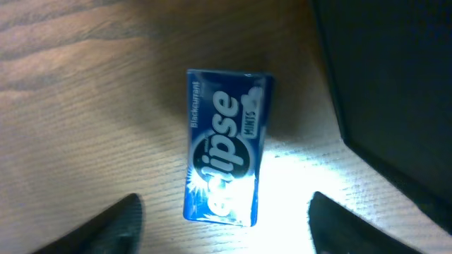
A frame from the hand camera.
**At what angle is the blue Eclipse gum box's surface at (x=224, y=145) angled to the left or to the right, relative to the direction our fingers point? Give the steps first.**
Normal (right, down, forward): [-0.07, 0.25, -0.97]
Fingers: [0.00, -0.42, 0.91]
Result: 4° left

